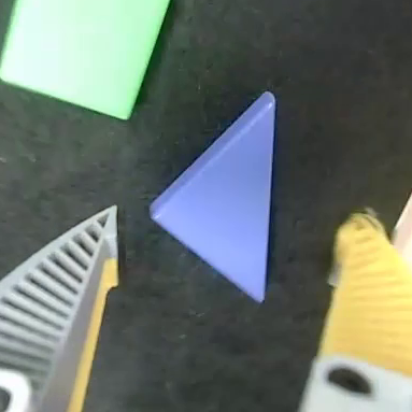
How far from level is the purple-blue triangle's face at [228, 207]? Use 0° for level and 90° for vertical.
4°.

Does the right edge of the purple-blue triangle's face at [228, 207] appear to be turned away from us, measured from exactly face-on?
Yes.

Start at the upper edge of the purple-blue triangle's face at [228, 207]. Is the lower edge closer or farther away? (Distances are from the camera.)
Farther away.

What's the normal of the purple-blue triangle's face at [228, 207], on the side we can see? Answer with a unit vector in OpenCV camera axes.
(0.18, 0.42, -0.89)

